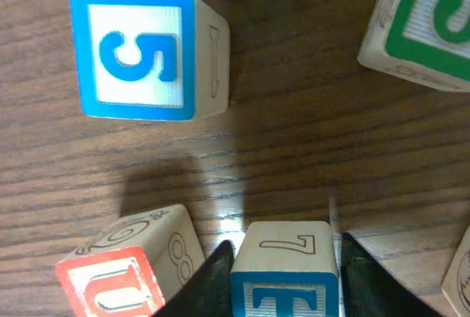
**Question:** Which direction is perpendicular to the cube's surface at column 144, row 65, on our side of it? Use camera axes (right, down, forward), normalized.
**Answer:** x=-0.22, y=0.22, z=-0.95

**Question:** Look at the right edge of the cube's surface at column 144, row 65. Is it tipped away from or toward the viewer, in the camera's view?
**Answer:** Toward

